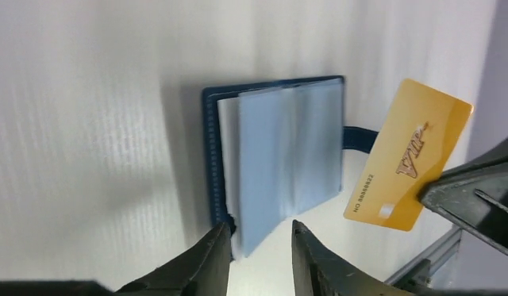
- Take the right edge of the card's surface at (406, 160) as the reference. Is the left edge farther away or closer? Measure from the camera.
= closer
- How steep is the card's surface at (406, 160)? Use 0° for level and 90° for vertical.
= 38°
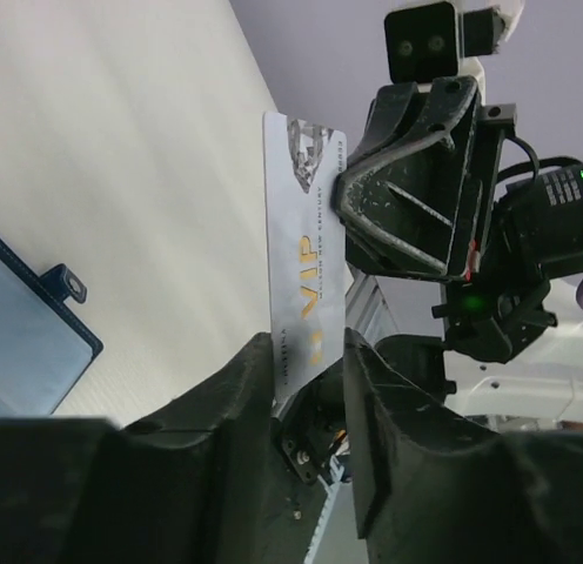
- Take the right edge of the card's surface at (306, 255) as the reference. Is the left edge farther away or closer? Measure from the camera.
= closer
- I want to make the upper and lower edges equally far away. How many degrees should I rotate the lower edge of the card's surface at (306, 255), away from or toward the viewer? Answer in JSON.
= {"turn": "toward", "degrees": 5}
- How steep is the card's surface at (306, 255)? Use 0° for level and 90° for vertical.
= 20°
